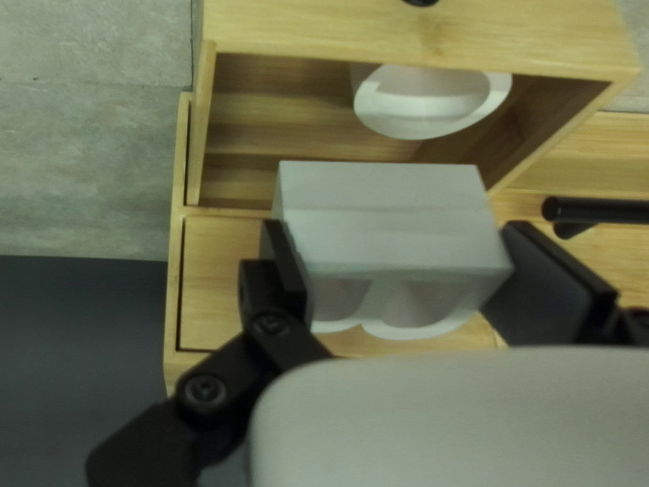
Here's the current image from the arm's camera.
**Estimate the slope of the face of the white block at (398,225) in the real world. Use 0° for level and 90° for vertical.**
79 degrees

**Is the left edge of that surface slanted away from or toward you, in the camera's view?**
toward

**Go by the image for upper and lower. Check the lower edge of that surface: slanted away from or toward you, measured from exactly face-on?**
toward

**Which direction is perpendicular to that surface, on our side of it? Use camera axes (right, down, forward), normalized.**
x=0.19, y=-0.56, z=-0.81

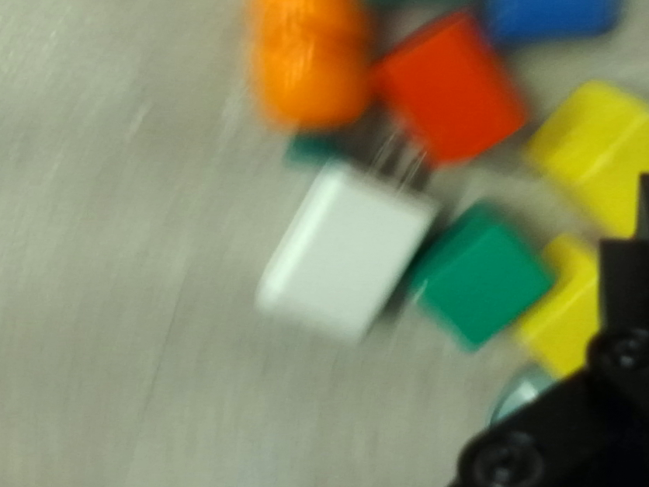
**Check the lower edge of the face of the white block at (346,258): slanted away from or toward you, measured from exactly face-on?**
away

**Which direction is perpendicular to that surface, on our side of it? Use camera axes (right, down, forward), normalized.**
x=0.03, y=0.30, z=-0.95

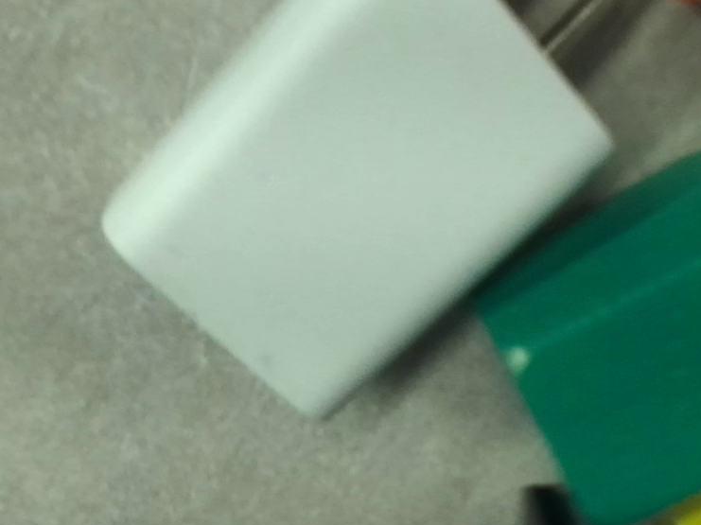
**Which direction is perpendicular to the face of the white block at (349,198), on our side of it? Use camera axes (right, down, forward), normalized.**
x=0.04, y=0.29, z=-0.96

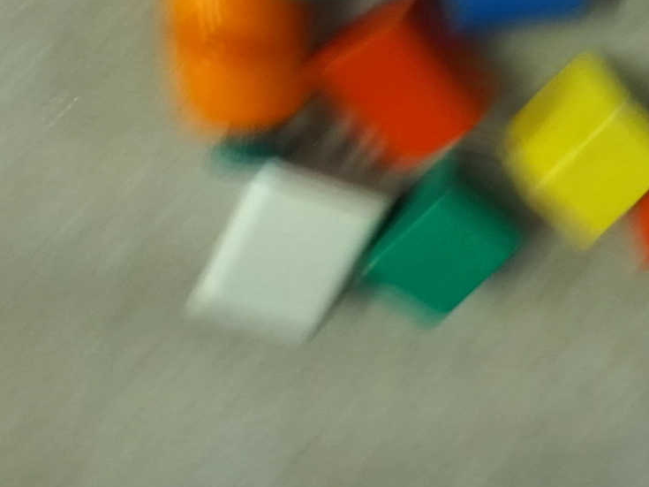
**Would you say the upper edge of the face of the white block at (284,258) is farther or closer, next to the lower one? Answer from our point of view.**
closer

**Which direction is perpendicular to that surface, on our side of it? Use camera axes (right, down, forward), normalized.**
x=-0.13, y=0.50, z=-0.86

